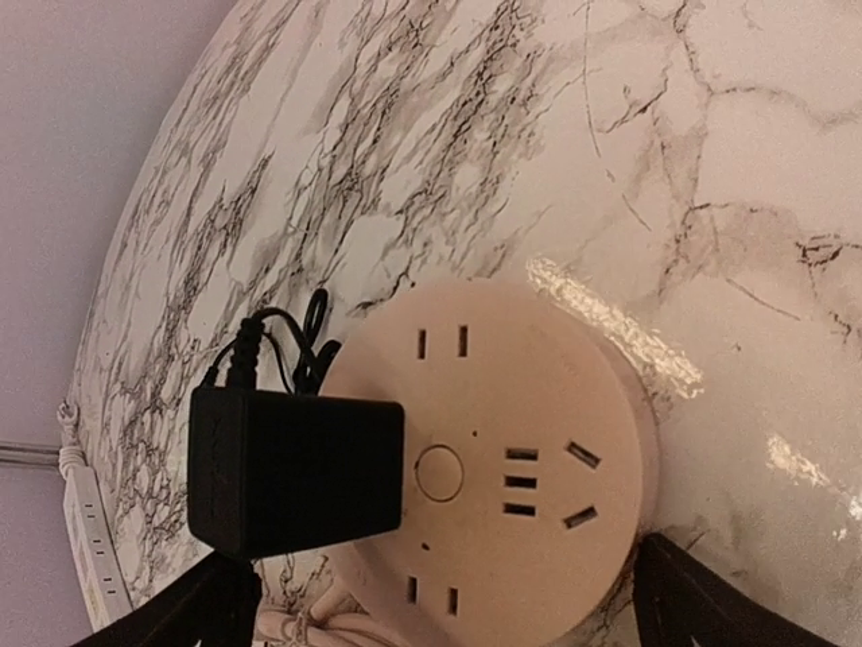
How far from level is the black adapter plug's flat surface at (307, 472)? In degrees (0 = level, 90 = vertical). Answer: 87 deg.
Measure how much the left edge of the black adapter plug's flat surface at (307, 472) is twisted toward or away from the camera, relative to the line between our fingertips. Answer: Toward by 53 deg.
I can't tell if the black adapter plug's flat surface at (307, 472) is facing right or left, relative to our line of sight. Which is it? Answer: Right.
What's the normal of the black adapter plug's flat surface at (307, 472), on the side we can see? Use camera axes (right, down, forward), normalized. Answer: x=0.78, y=-0.08, z=-0.62
